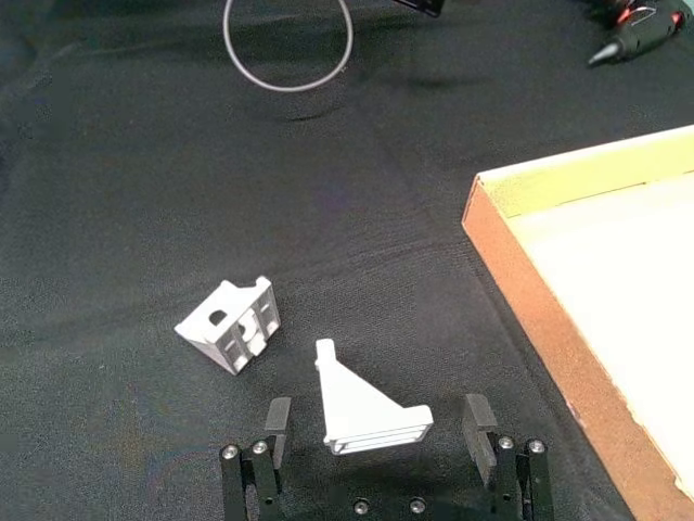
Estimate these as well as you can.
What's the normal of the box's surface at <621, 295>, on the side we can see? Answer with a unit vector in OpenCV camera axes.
(0.00, -0.57, -0.82)
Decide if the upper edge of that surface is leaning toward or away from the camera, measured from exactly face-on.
away
